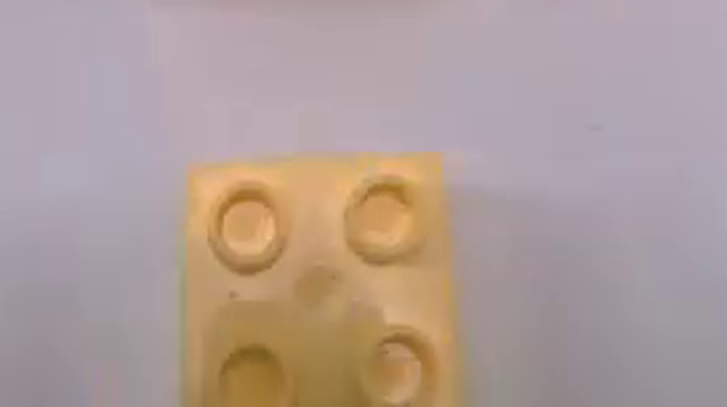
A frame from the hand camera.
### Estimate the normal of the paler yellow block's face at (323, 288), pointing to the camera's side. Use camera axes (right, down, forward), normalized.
[0.10, -0.14, -0.98]

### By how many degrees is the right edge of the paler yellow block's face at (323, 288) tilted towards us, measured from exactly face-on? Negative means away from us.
-4

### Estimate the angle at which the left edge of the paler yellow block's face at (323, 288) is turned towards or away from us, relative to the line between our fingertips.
6 deg towards us

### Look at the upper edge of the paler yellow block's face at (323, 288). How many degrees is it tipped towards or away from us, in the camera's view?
4 deg away from us

